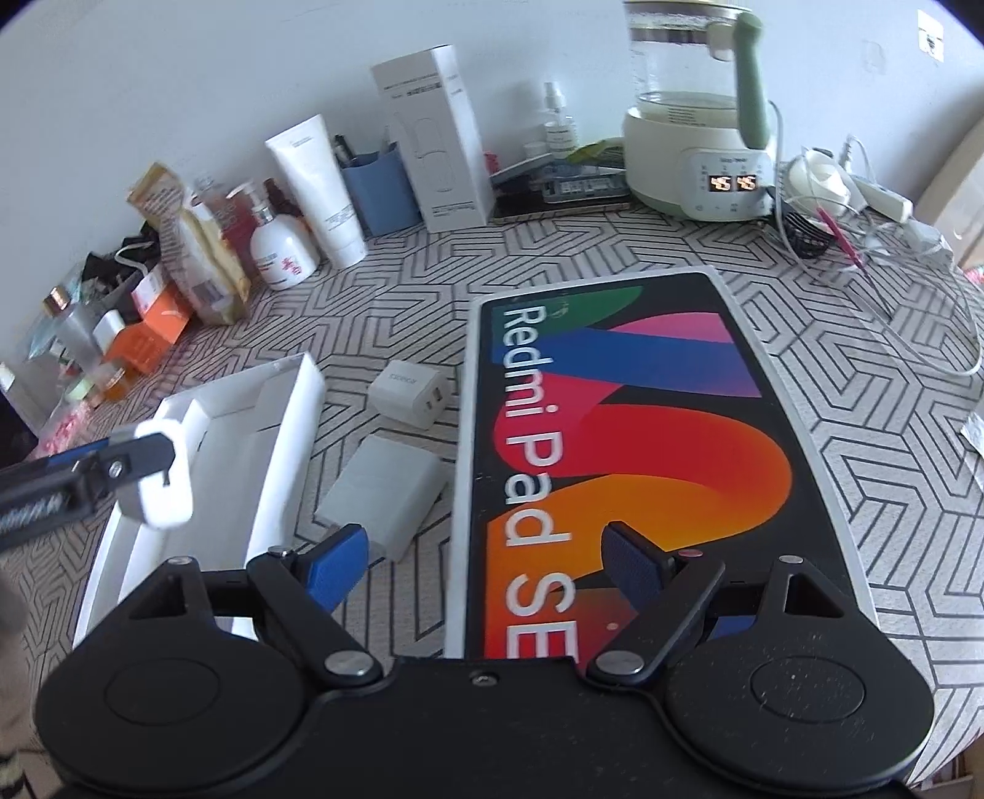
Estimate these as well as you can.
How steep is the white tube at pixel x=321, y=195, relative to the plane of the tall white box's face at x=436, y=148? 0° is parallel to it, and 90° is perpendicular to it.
4°

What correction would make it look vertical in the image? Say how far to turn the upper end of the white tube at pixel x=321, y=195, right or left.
turn it right by 23°

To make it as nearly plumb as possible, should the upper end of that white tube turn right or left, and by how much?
turn it left by 1°

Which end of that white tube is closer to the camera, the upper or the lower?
upper

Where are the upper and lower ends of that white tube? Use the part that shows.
x=292, y=125 and x=352, y=265

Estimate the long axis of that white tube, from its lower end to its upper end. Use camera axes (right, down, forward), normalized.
[-0.23, -0.72, -0.65]

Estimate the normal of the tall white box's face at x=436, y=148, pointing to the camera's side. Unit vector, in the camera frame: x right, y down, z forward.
[-0.18, 0.74, -0.65]

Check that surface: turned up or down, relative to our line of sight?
down

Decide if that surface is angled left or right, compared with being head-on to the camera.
left

